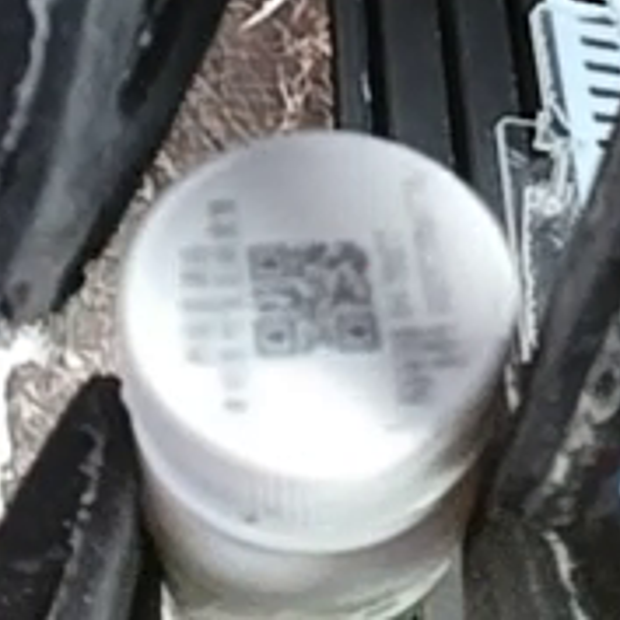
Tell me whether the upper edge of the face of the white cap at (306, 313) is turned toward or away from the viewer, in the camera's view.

Away

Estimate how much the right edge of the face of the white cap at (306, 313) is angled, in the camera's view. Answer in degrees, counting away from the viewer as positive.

2

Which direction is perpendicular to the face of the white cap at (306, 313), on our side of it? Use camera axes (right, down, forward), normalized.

[0.03, -0.45, -0.89]

